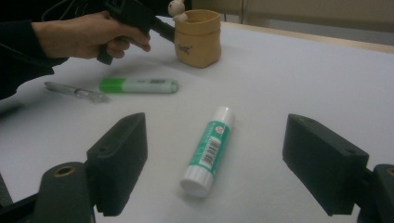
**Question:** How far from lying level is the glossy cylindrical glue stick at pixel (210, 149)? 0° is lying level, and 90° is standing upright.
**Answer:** 1 degree

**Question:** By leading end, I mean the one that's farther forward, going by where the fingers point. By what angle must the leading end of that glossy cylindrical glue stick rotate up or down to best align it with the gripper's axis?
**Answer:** Turn it down by 24 degrees

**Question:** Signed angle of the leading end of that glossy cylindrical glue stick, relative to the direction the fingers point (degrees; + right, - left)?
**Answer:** 24

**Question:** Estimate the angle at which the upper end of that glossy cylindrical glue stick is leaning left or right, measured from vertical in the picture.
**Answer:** Right by 24 degrees

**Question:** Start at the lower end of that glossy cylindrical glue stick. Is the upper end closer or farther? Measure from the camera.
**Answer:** Farther

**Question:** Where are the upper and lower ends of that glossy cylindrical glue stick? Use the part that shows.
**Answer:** (228, 107) and (190, 194)

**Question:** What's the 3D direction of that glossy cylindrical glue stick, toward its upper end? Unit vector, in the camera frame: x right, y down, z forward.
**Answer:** (0.38, -0.62, 0.69)

